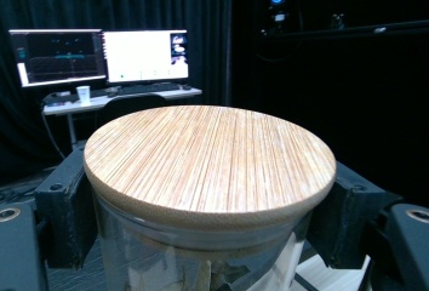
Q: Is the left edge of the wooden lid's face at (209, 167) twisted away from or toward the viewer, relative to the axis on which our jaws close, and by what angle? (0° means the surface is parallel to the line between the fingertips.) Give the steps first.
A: Normal (right, down, forward): (0.08, -0.89, -0.44)
Line between the fingertips: (0.99, 0.00, 0.16)
Result: 1 degree toward the viewer
